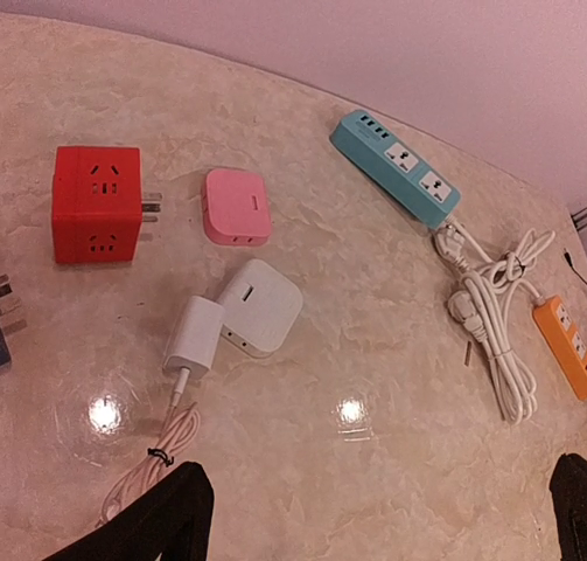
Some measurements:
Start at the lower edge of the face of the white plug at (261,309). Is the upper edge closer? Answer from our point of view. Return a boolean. false
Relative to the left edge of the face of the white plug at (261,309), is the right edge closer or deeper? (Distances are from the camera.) deeper
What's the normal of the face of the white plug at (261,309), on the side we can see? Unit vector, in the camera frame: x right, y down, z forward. x=0.42, y=-0.42, z=-0.81
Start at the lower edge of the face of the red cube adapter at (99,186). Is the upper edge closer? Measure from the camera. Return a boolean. false
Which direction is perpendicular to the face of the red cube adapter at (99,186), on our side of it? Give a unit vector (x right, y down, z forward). x=0.43, y=-0.40, z=-0.81
